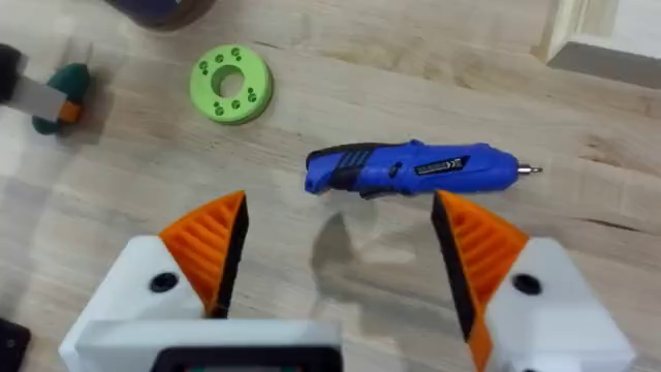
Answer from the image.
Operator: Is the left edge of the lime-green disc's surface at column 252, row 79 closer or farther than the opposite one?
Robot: farther
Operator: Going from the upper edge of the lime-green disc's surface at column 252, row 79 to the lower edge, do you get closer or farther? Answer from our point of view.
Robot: closer
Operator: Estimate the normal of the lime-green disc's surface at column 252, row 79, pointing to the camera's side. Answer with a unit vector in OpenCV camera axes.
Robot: [-0.12, -0.13, -0.98]
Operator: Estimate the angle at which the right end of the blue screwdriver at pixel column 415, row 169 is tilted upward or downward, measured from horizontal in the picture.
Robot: 0°
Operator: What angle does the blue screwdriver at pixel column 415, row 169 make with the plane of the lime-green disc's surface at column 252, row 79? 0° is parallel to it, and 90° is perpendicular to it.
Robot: 3°
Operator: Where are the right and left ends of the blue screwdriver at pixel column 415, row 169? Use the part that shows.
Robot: column 541, row 168 and column 304, row 170
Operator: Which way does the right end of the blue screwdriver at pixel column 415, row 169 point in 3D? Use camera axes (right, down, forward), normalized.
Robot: [0.98, 0.00, -0.17]
